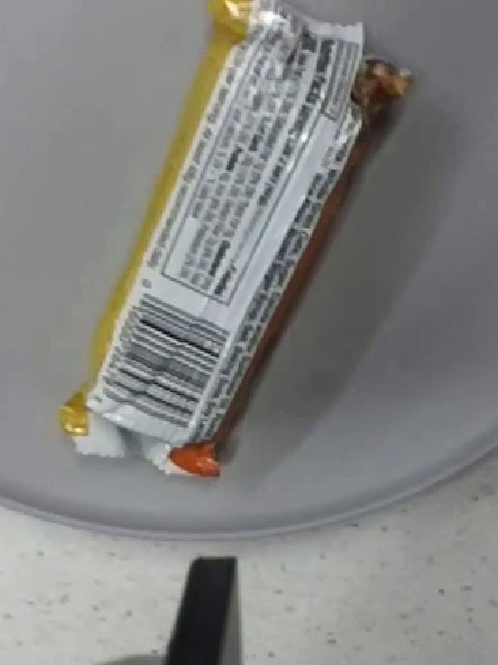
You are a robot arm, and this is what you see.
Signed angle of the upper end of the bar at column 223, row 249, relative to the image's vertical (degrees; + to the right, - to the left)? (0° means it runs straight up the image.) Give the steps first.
Ends: upper column 323, row 4; lower column 131, row 475
Result: 22
